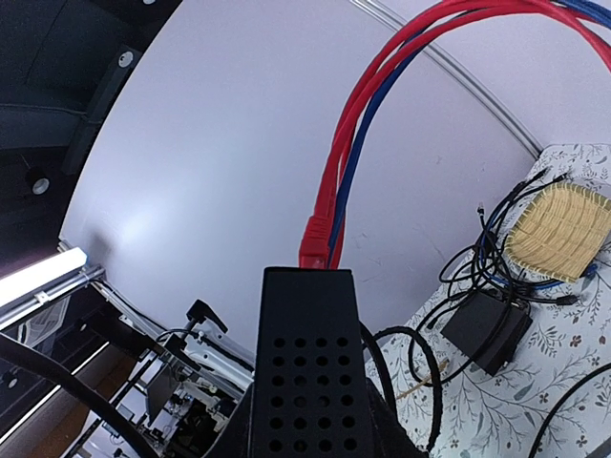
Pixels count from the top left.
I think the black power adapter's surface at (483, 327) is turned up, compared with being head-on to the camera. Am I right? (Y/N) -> Y
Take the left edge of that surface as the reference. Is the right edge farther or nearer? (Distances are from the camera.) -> nearer
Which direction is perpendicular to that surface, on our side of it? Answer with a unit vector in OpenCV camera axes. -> [-0.79, -0.61, -0.06]
